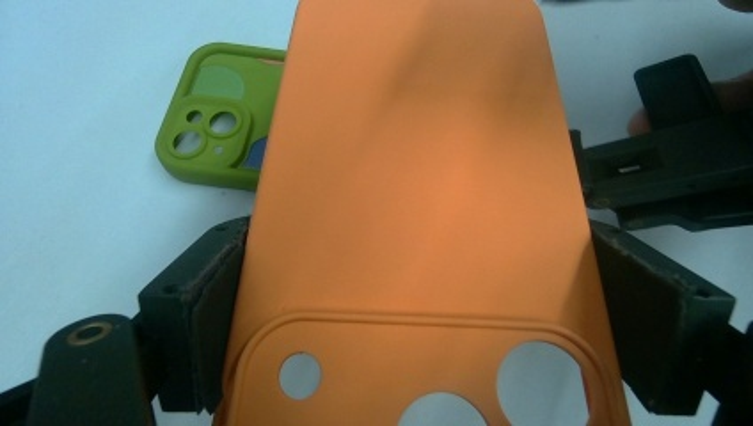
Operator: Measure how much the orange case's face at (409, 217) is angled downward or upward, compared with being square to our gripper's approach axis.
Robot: Up by 41 degrees
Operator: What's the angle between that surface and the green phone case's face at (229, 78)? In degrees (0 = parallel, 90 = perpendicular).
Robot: 4 degrees
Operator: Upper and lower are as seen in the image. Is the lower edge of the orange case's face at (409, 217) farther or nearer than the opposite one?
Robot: Nearer
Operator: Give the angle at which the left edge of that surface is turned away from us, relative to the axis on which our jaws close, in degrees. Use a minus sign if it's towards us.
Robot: -1
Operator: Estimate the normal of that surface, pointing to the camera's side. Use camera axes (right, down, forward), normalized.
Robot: (0.02, -0.40, -0.92)
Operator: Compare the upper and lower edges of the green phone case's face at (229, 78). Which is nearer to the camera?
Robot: Lower
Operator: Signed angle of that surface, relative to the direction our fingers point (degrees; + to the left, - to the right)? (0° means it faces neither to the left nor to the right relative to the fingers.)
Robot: -7
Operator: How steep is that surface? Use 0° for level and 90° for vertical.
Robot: 3 degrees
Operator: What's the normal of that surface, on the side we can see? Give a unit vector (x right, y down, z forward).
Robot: (0.09, -0.37, -0.92)
